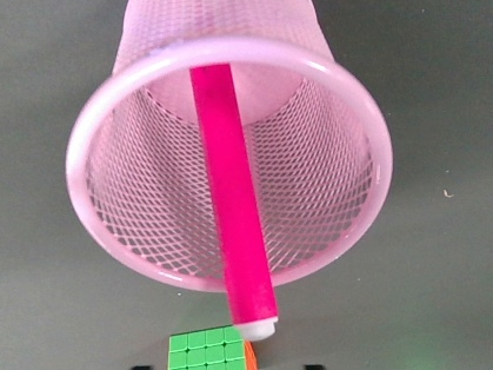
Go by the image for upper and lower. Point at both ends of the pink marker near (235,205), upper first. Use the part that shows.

(212,65) and (257,340)

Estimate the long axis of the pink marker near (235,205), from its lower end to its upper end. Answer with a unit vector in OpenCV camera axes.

[-0.16, -0.93, 0.33]

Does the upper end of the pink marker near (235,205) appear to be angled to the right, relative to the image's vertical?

No

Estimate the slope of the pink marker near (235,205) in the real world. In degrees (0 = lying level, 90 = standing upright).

59°

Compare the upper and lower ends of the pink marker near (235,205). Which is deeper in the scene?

Upper

